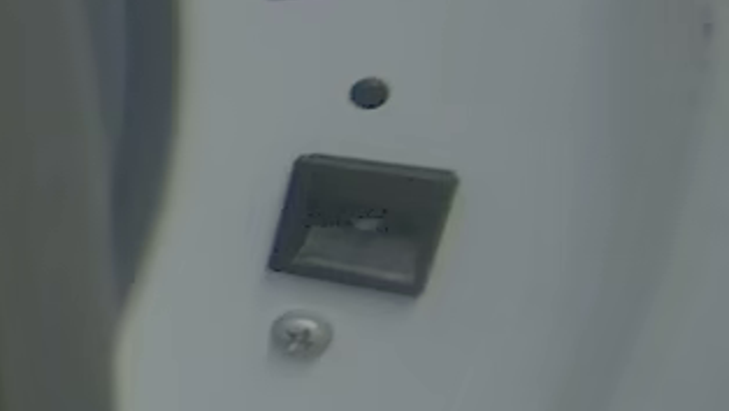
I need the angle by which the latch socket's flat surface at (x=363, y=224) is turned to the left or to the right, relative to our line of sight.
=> 9 degrees to the left
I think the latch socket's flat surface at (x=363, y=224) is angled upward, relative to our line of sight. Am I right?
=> nope
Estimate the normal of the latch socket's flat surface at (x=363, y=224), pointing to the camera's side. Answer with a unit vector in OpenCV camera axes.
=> (-0.15, 0.31, -0.94)
